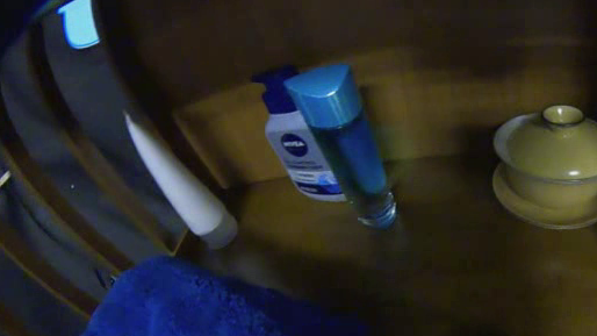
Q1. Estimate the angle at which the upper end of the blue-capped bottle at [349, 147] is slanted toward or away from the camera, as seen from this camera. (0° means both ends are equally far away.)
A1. toward by 38 degrees

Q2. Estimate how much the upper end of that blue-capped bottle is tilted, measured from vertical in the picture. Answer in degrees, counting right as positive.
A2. -22

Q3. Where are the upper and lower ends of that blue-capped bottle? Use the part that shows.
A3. [318, 67] and [384, 227]

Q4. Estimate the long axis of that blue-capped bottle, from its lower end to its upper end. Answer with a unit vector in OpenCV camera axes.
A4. x=-0.39, y=-0.71, z=-0.58

